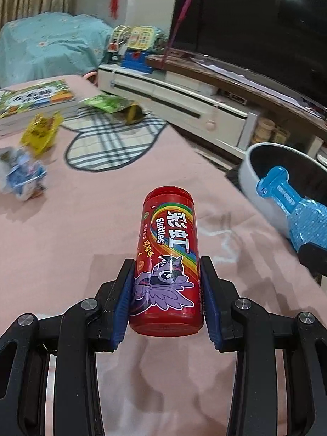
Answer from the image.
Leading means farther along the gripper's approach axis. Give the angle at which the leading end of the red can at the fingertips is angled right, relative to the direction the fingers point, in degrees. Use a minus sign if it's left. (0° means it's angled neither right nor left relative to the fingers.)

2

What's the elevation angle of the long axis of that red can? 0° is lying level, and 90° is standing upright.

3°

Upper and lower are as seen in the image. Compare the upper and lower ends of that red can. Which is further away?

Upper

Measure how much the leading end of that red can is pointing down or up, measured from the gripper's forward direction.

30° up

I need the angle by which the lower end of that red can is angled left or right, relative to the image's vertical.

2° left

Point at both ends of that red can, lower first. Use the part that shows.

(163, 336) and (168, 186)

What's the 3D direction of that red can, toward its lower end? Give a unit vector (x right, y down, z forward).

[-0.04, 0.74, -0.67]

